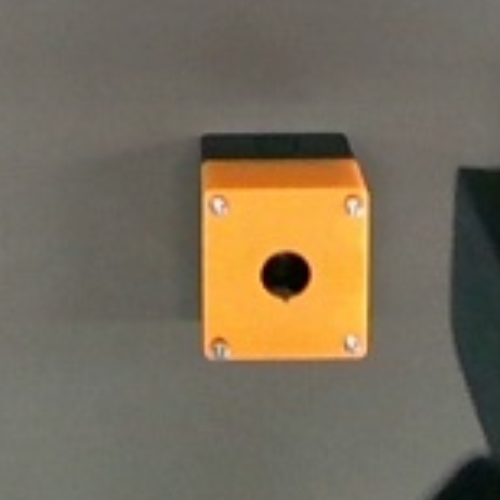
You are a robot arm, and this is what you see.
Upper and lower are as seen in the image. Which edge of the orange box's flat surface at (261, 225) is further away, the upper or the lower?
Lower.
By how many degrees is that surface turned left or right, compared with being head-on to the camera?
Right by 4°.
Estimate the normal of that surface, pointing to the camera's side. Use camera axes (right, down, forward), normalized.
(0.06, 0.44, -0.89)
